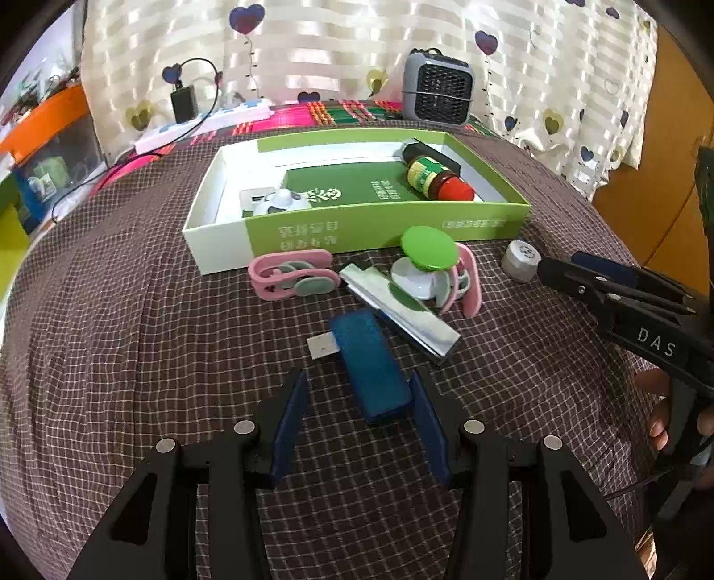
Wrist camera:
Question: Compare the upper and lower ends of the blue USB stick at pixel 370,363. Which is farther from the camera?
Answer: upper

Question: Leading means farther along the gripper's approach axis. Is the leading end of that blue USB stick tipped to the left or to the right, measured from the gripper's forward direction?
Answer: left

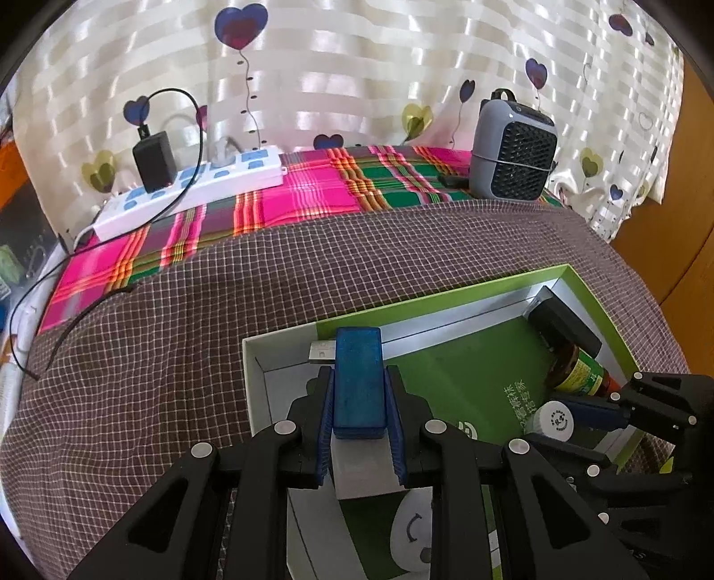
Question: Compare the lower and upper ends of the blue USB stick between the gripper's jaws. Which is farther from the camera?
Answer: upper

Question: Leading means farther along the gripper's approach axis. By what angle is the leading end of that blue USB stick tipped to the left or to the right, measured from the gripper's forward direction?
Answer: 1 degree left

